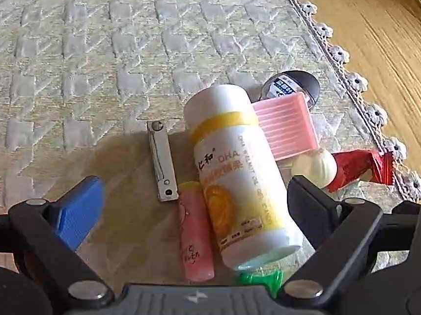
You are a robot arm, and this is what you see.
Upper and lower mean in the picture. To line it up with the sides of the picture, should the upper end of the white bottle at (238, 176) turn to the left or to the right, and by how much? Turn it to the right by 16°.
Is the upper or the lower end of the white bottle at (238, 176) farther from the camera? The upper end.
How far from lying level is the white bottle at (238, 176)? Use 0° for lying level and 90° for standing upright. 0°.
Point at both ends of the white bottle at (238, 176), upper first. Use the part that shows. (211, 86) and (263, 265)
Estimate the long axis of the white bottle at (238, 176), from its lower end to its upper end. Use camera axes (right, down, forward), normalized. [-0.22, -0.86, 0.46]
